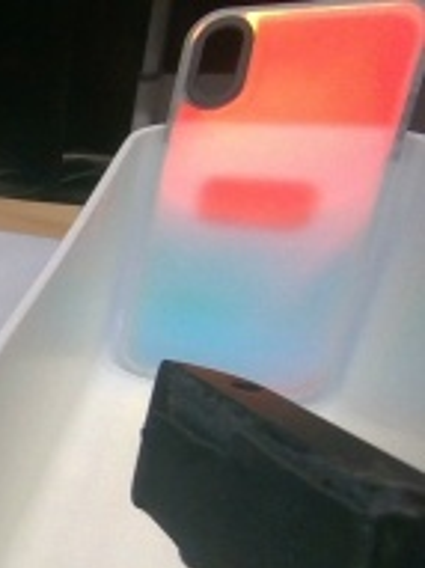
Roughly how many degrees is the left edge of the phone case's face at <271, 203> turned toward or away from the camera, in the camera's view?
9° toward
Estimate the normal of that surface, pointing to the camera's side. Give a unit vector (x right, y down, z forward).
x=0.10, y=0.15, z=-0.98
